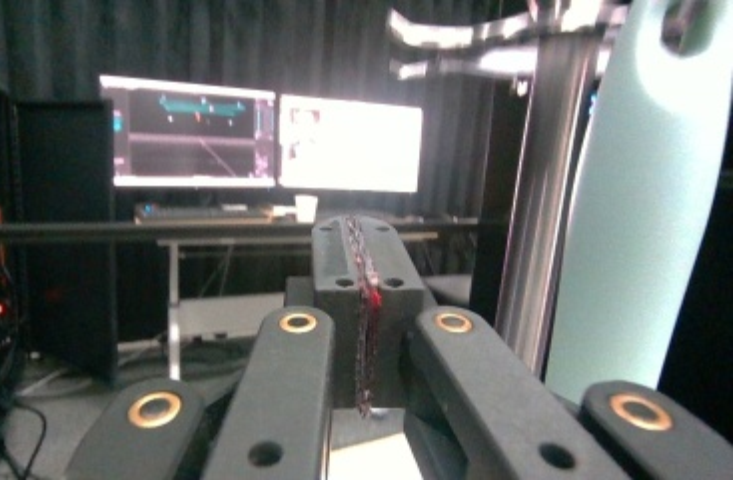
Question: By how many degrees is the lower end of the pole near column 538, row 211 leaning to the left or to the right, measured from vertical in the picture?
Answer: Left by 8°.

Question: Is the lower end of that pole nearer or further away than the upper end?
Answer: Further away.

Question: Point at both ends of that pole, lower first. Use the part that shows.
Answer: column 516, row 372 and column 562, row 36

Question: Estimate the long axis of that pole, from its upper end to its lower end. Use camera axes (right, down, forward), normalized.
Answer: (-0.04, 0.97, 0.23)

